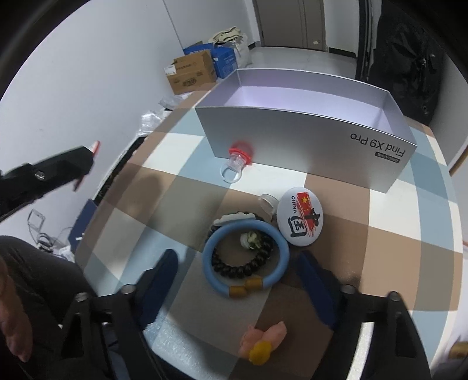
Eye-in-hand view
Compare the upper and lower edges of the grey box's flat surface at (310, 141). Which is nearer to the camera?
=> upper
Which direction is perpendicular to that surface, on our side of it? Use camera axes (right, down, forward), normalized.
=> x=-0.37, y=0.81, z=-0.46
